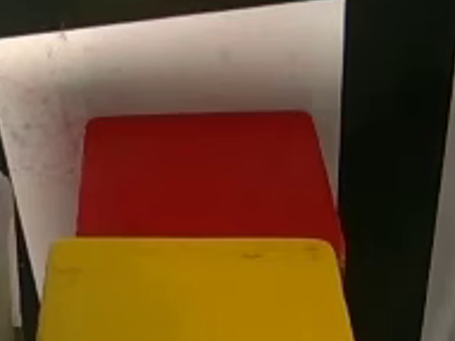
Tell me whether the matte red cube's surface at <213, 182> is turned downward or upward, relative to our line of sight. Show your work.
Normal (right, down, forward): x=0.02, y=-0.81, z=-0.59
Result: Upward.

